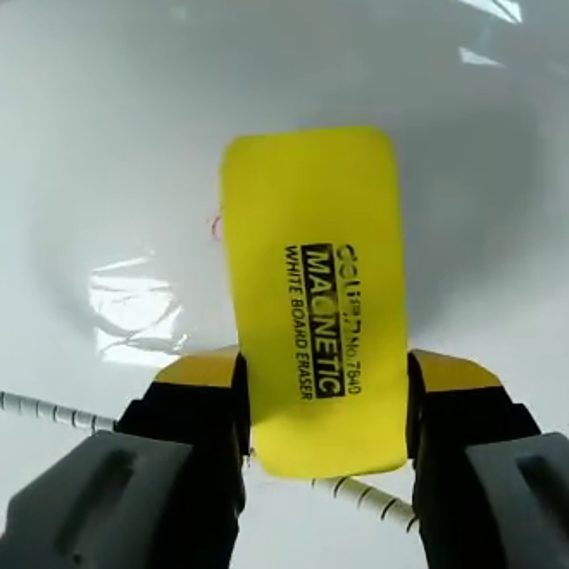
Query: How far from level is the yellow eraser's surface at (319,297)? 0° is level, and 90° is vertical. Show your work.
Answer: Normal (right, down, forward): (-0.11, 0.15, -0.98)
Up: (-0.03, 0.22, -0.97)
Result: 6 degrees
